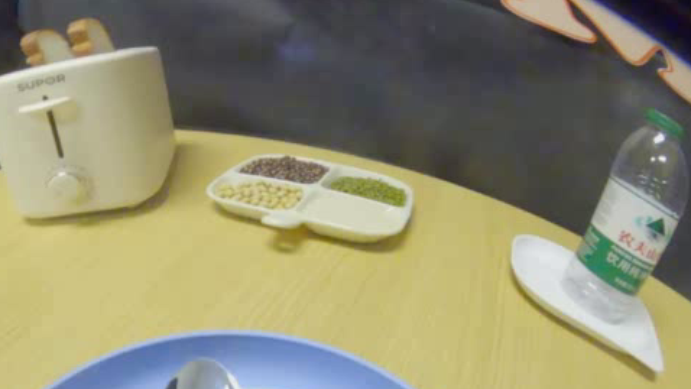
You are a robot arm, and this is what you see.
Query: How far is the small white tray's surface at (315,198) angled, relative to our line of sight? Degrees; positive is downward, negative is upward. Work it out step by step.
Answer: Normal (right, down, forward): [0.17, -0.90, -0.40]
Result: -65
